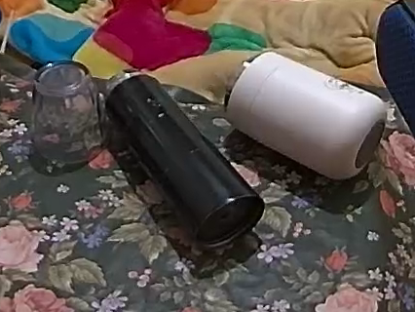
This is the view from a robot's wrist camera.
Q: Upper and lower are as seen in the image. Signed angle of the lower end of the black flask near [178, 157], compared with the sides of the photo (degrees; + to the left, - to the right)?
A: -36
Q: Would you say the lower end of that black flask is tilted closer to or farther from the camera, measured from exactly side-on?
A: closer
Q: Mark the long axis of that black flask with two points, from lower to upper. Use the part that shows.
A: [238, 237] and [118, 74]
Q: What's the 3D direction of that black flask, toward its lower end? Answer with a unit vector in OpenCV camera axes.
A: [0.48, 0.63, -0.61]
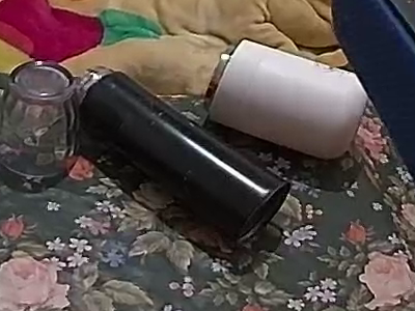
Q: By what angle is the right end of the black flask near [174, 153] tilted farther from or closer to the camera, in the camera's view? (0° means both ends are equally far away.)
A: 24° closer
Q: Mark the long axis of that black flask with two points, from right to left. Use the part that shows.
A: [271, 221] and [81, 80]
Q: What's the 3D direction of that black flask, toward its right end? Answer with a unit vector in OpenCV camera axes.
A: [0.74, 0.56, -0.36]
